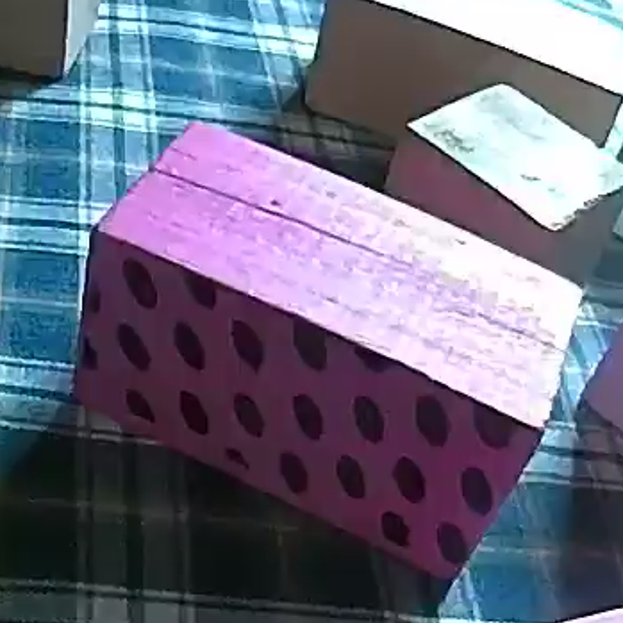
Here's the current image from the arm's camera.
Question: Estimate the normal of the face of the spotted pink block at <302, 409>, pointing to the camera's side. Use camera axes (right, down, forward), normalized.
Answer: [-0.32, 0.54, -0.78]

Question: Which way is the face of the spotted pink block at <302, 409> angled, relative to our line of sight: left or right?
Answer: Left

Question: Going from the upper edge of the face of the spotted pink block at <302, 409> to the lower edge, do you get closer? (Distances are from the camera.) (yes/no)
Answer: No

